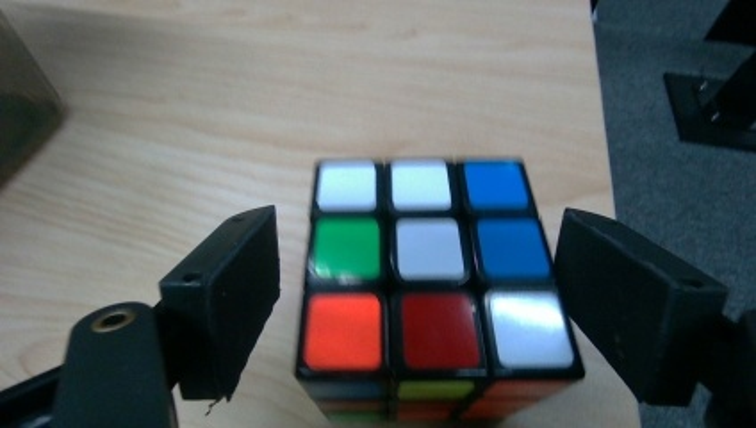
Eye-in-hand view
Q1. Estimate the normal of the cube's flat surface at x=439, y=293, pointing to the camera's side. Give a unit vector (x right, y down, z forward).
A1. x=-0.01, y=-0.57, z=-0.82

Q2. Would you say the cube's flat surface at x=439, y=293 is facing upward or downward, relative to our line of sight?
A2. Up

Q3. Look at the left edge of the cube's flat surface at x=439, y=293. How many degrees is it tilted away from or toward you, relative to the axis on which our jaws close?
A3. 1° away

